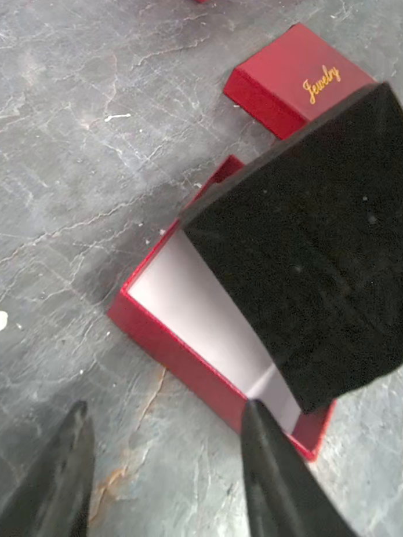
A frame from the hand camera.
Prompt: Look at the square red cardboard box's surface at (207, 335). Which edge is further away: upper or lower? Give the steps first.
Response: Normal (right, down, forward): (0.34, -0.40, -0.85)
Result: Upper

